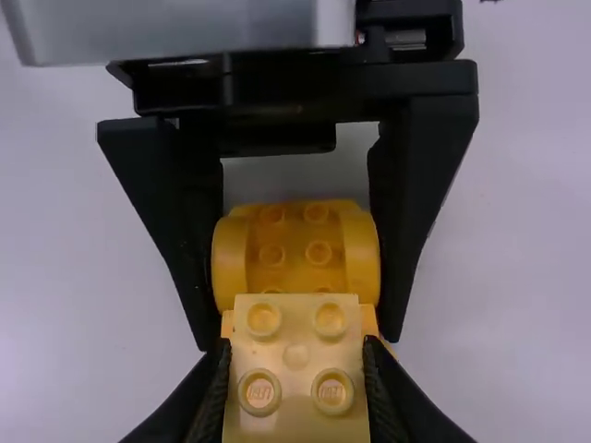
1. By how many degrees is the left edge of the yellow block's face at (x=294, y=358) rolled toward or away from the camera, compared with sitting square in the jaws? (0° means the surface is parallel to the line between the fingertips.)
1° away
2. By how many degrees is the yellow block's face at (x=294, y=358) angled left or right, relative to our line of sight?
2° left
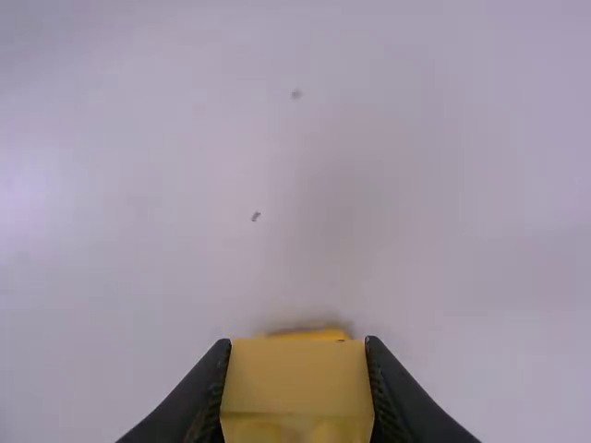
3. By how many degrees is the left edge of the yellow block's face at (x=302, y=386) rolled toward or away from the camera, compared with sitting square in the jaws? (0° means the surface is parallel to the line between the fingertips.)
1° away
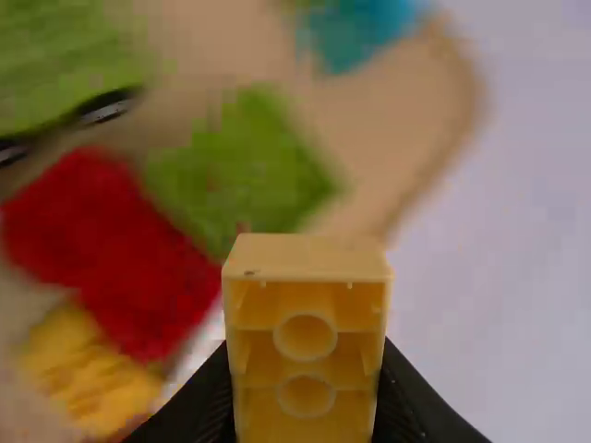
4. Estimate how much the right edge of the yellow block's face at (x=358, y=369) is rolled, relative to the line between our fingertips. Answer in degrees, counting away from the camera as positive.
1
